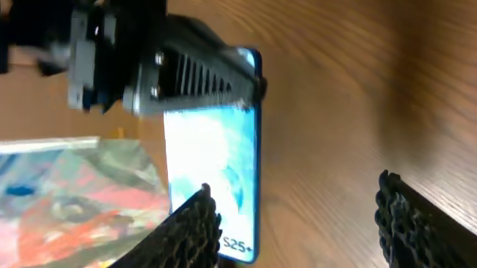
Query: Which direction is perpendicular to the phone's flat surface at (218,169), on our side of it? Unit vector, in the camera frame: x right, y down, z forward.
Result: [-0.56, 0.26, -0.79]
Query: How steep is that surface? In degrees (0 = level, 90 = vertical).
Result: 25 deg
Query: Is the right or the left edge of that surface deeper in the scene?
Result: the left edge
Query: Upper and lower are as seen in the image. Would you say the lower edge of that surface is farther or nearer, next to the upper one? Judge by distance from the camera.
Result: farther
